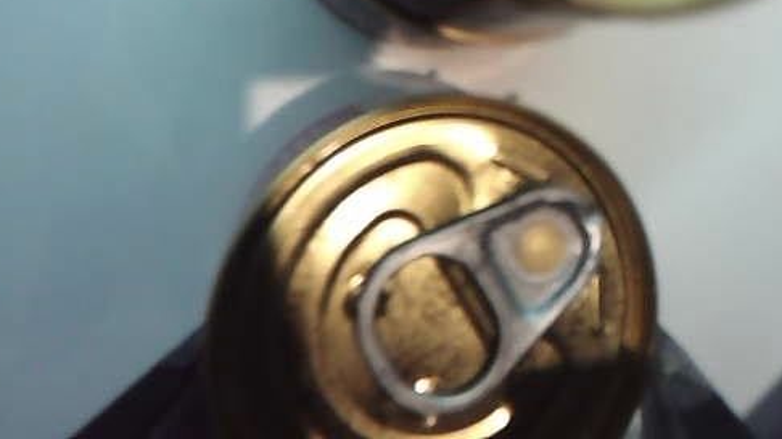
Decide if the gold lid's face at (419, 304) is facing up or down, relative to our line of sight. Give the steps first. Normal (right, down, forward): x=0.12, y=0.16, z=-0.98
Result: down
